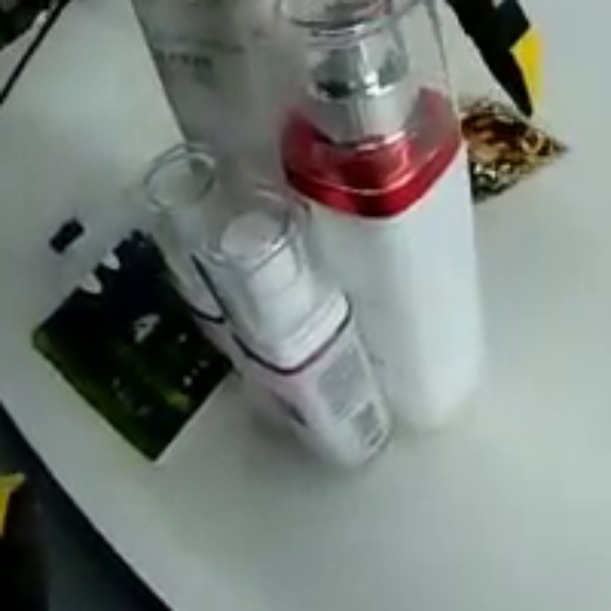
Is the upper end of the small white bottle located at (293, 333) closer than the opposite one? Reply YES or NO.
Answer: YES
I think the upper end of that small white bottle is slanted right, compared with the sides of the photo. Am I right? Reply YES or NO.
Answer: NO
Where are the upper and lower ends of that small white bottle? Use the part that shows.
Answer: (231, 201) and (361, 463)
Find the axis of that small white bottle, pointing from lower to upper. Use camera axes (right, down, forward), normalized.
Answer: [-0.30, -0.67, -0.68]
